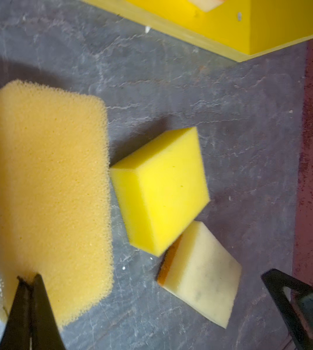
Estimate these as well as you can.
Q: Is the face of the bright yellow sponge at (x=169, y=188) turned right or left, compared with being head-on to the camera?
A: Right
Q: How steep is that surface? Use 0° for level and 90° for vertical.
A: 1 degree
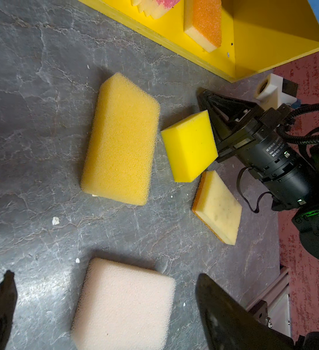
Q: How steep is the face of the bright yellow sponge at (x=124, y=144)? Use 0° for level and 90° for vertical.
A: 1 degree
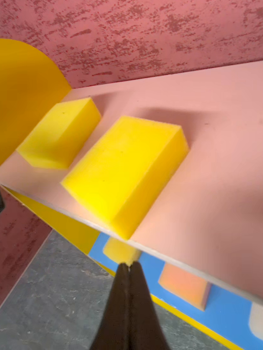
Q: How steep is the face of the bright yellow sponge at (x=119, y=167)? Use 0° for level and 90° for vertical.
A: 1 degree
